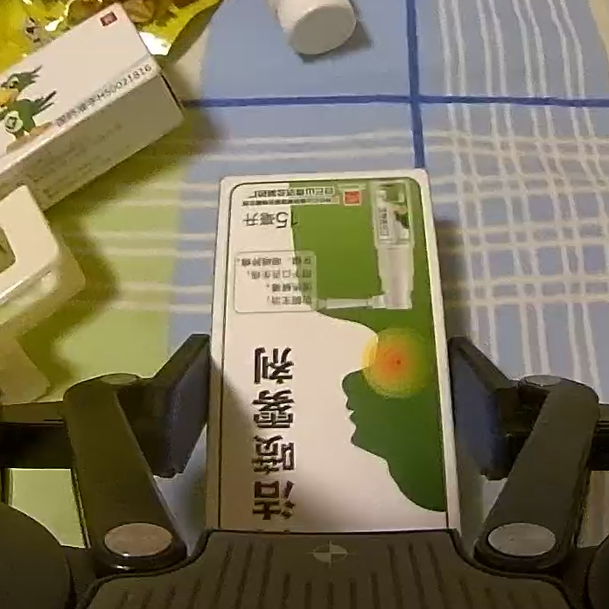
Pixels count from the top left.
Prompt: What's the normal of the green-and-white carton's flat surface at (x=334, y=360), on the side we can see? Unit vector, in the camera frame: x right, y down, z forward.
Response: [-0.08, -0.42, -0.90]

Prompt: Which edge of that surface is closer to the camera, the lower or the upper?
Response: the lower edge

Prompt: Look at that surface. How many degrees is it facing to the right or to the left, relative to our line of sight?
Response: to the left by 2°

